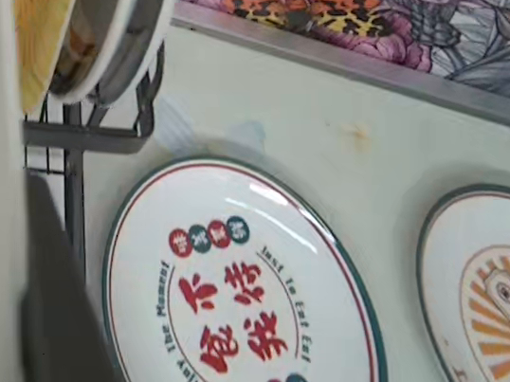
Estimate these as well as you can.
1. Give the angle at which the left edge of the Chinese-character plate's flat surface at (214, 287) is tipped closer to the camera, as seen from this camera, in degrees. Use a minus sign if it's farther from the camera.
22
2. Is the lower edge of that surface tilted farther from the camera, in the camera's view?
no
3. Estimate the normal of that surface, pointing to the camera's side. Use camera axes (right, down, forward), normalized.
(0.41, -0.29, -0.86)
